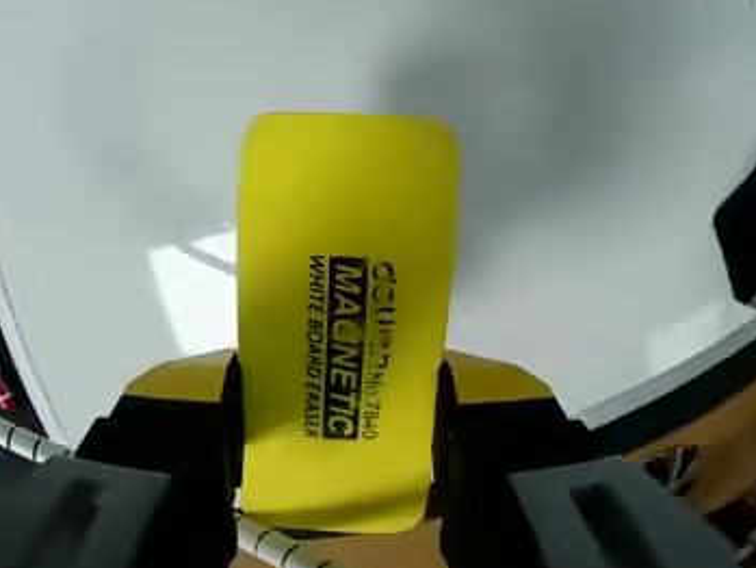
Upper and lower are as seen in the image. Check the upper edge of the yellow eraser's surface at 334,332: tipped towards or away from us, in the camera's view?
Towards us.
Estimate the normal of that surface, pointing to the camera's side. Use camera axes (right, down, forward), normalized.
[0.09, 0.14, -0.99]
